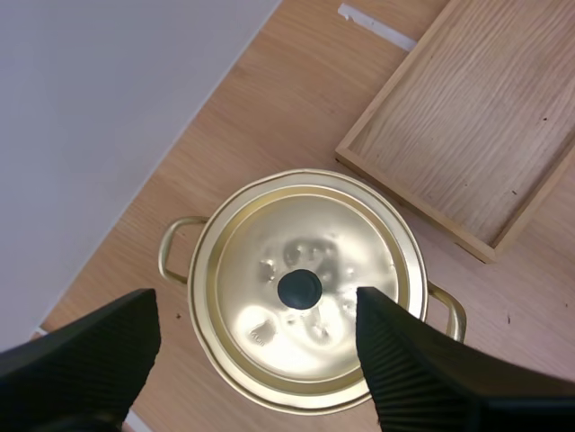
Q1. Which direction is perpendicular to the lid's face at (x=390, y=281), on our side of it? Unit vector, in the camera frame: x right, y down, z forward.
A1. x=-0.20, y=-0.12, z=-0.97

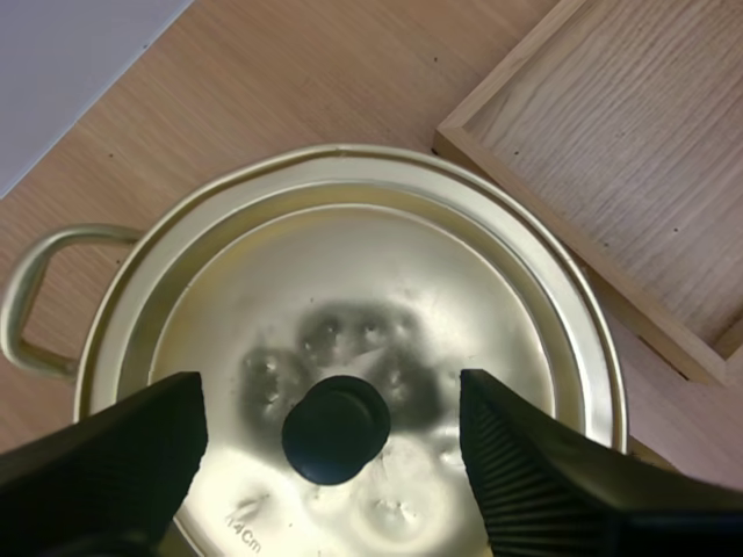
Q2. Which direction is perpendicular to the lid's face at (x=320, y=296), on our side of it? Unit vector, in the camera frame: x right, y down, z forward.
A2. x=-0.06, y=-0.10, z=-0.99

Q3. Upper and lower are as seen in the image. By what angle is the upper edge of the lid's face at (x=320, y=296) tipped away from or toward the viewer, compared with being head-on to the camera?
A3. away from the viewer by 4 degrees

